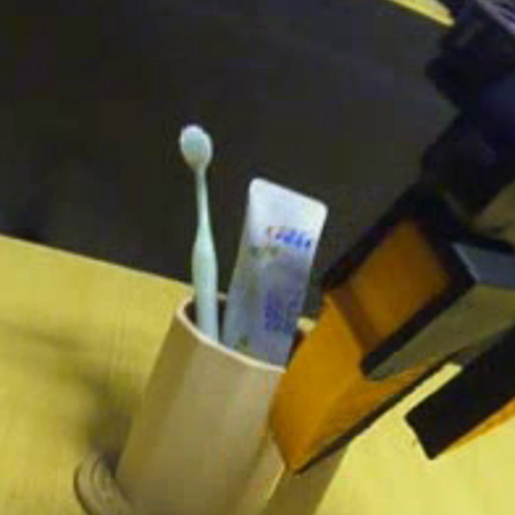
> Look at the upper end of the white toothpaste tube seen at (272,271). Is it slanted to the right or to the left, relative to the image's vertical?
to the right
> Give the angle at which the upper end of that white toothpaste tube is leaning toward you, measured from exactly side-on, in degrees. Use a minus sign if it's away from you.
-9
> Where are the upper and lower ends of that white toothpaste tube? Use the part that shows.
(292,184) and (251,358)
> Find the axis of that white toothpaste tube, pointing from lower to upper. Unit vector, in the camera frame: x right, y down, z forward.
x=0.21, y=-0.96, z=0.17
